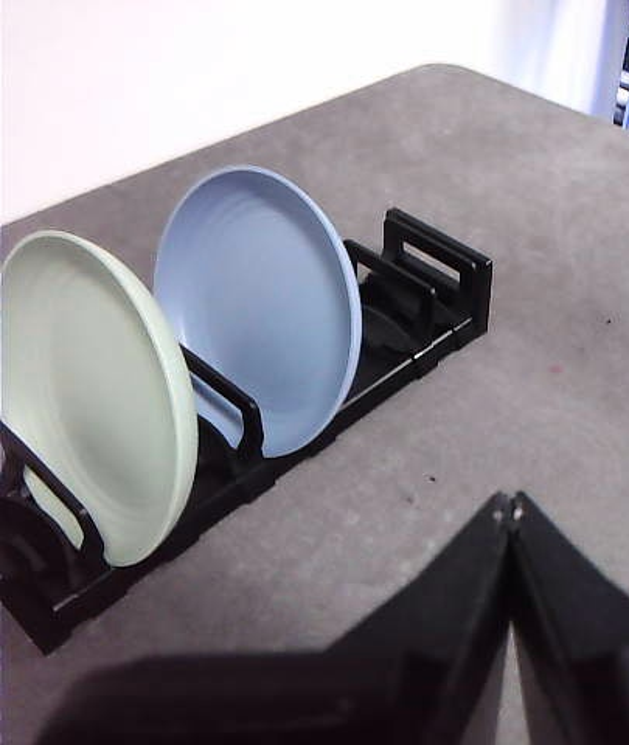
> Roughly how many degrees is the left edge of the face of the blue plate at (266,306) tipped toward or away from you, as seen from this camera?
44° away
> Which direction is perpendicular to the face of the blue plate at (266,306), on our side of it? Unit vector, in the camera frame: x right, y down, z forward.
x=-0.65, y=0.11, z=-0.75
